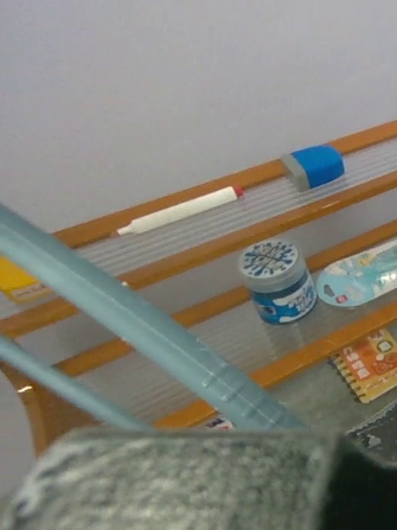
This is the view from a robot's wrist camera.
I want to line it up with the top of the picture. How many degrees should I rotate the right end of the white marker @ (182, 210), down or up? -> Turn it down by 19 deg
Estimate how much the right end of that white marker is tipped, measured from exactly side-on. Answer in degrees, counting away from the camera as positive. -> -1
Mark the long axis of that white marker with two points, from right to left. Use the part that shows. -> (242, 189) and (117, 233)
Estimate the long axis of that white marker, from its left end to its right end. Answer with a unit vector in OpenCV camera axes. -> x=0.91, y=-0.42, z=-0.03
